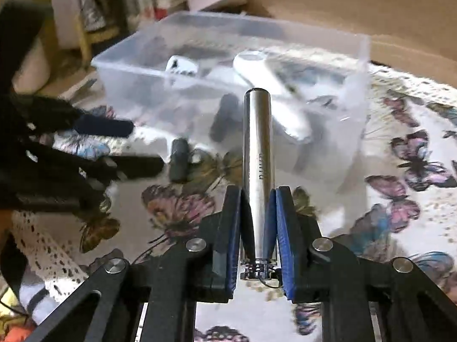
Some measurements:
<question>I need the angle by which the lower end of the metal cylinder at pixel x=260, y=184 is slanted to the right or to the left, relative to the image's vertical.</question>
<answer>to the right by 2 degrees</answer>
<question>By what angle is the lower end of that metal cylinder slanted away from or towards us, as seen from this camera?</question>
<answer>towards us by 31 degrees</answer>
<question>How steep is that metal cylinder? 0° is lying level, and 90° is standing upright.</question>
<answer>9 degrees</answer>
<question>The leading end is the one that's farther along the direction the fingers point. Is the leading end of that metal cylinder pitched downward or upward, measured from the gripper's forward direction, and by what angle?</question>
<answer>upward by 37 degrees</answer>
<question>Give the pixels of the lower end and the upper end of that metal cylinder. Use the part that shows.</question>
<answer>x=263, y=279 and x=256, y=88</answer>
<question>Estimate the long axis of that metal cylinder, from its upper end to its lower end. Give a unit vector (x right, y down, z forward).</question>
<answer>[-0.04, 0.87, -0.49]</answer>
